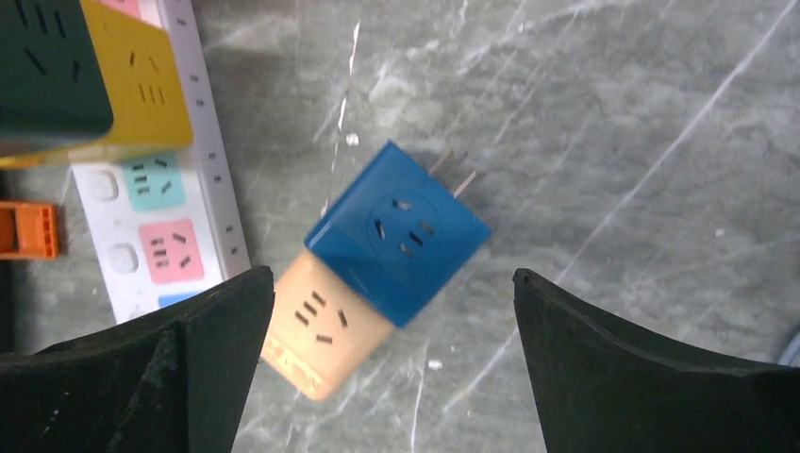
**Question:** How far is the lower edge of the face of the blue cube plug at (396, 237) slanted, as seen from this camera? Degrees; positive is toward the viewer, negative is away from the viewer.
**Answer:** -7

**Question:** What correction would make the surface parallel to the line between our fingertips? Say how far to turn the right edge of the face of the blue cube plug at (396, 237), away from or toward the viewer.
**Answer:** Turn it away from the viewer by 1 degree

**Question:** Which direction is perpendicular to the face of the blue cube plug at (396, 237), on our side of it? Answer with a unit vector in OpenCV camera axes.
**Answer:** [-0.05, 0.10, -0.99]

